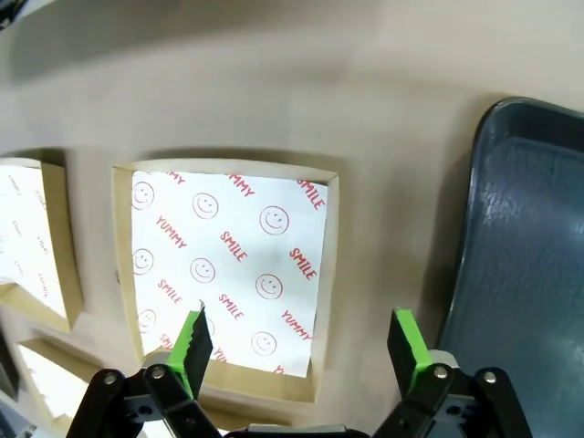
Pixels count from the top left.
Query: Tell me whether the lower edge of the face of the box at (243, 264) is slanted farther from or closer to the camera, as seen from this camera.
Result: farther
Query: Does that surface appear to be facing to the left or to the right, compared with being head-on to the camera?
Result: left
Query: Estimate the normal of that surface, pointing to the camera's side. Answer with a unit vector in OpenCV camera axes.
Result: (-0.18, 0.22, -0.96)
